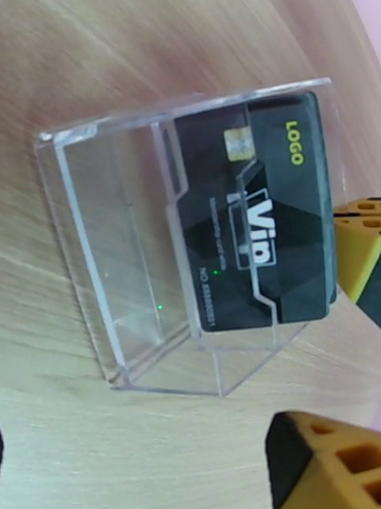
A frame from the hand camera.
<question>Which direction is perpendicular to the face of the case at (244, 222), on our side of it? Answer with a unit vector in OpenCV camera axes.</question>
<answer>x=-0.12, y=0.38, z=-0.92</answer>
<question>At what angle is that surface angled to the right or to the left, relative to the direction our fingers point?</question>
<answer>15 degrees left.</answer>
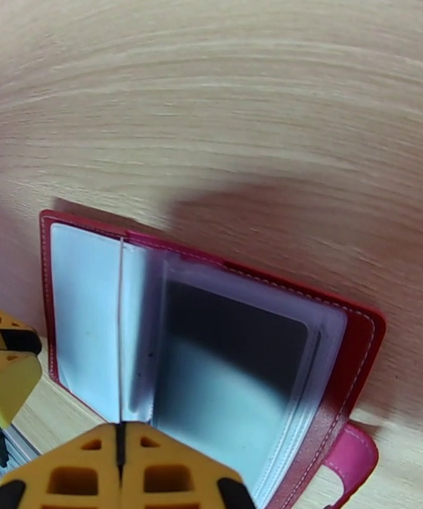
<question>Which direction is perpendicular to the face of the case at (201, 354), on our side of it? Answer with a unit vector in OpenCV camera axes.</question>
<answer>x=-0.49, y=0.16, z=-0.85</answer>
